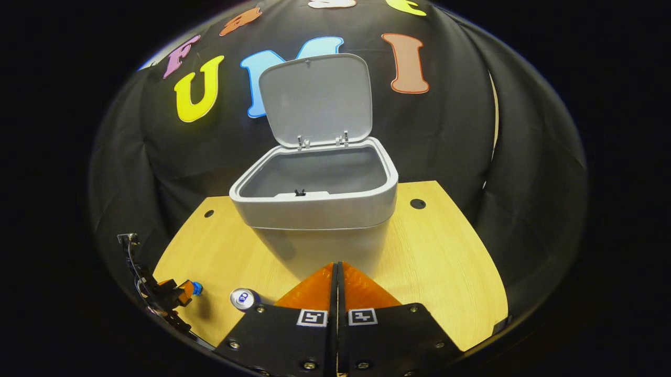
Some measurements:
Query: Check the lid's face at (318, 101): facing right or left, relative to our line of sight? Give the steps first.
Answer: Normal (right, down, forward): x=-0.08, y=0.63, z=-0.77
Result: left
